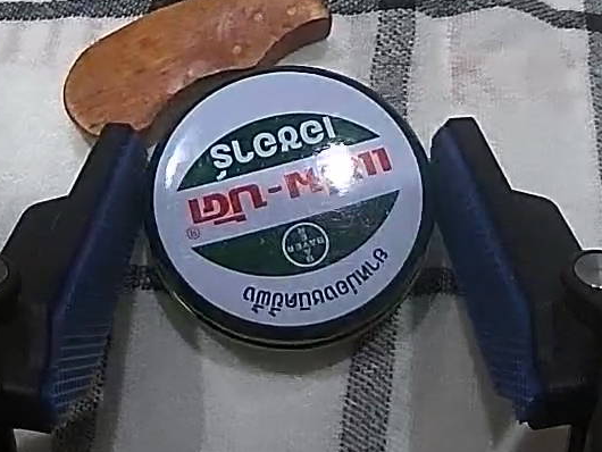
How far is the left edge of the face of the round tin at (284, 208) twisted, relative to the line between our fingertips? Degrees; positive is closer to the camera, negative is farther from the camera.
0

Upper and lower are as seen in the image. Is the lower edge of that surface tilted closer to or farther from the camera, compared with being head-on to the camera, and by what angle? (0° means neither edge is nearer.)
16 degrees closer

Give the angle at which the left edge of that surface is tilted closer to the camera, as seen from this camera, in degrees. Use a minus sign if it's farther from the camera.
0

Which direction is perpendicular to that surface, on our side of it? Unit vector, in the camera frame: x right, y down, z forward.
(0.02, -0.26, -0.97)

